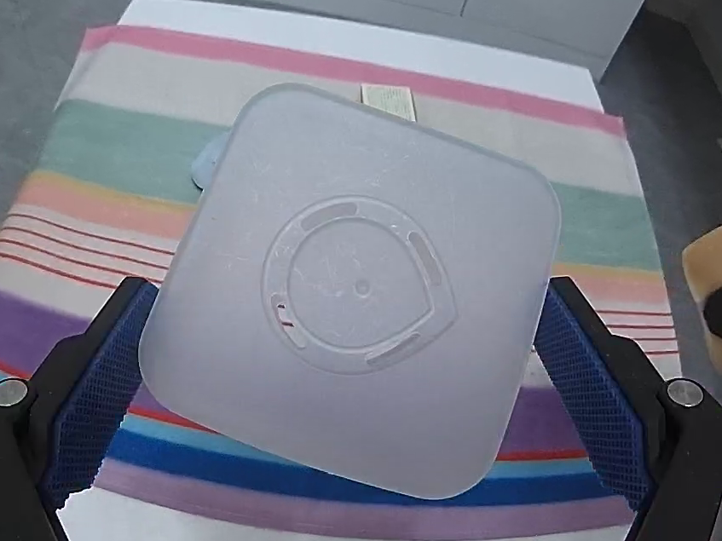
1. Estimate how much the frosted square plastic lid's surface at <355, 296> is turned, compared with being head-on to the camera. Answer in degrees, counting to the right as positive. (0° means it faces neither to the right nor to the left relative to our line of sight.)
4
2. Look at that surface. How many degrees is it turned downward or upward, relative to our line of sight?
3° up
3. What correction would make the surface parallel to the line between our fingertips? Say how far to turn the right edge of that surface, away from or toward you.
turn it 2° toward me
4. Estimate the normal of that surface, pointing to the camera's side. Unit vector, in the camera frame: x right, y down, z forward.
[0.08, -0.10, -0.99]
